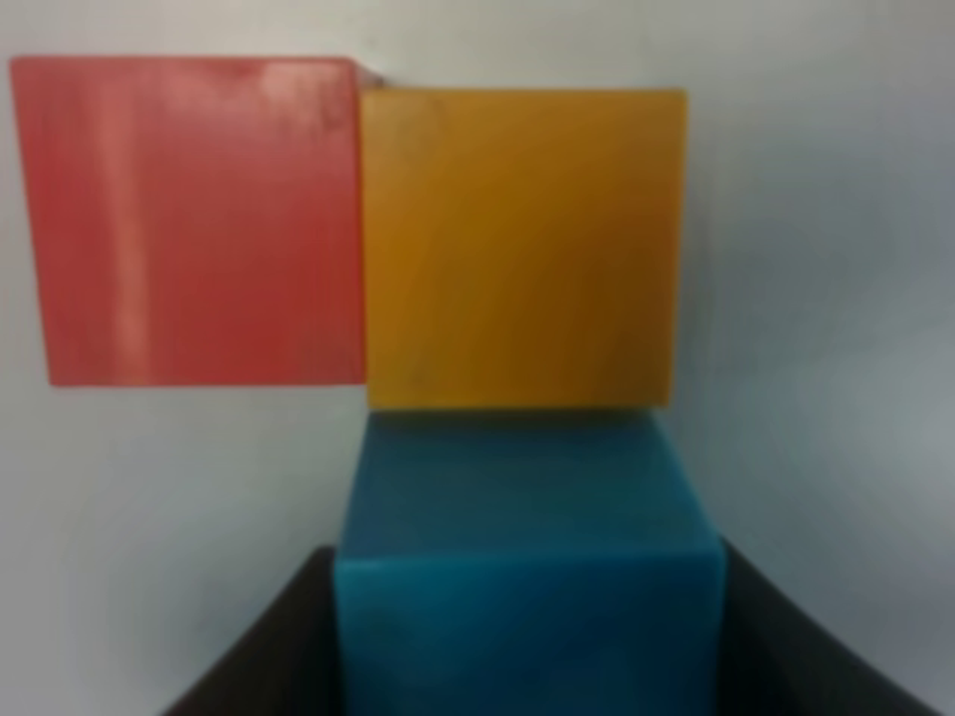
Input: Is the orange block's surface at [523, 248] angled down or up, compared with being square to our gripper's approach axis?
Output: Up.
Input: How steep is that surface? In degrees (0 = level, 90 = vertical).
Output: 2 deg.
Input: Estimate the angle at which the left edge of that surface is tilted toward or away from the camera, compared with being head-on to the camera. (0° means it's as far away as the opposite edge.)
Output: 5 deg toward the camera.
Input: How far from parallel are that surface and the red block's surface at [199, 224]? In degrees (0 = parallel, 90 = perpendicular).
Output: 2 deg.
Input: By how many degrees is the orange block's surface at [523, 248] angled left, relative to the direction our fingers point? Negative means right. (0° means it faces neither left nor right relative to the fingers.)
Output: -1
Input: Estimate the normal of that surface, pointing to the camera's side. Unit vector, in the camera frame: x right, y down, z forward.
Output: [0.04, 0.24, -0.97]
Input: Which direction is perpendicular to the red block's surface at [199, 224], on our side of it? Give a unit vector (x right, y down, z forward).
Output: [0.07, 0.26, -0.96]
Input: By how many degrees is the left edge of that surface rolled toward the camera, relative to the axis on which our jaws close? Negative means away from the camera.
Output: 2
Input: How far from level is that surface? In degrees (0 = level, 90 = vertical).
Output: 2 deg.
